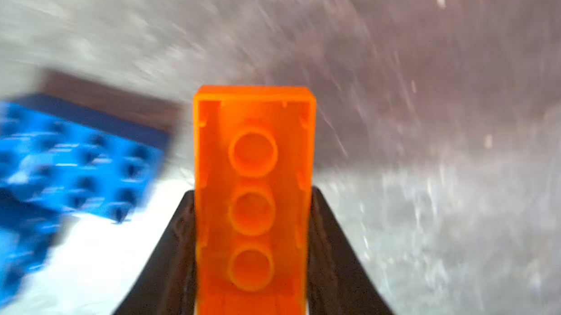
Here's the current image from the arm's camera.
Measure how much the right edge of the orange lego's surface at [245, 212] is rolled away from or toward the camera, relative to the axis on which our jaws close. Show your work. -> Normal (right, down, forward): (0.09, 0.34, -0.94)
Line between the fingertips: (0.99, -0.03, 0.11)
Result: 1° toward.
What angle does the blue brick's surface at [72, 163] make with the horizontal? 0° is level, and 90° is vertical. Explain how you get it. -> Normal (right, down, forward): (0.14, 0.29, -0.95)
Up: (0.12, 0.35, -0.93)
Result: 4°.
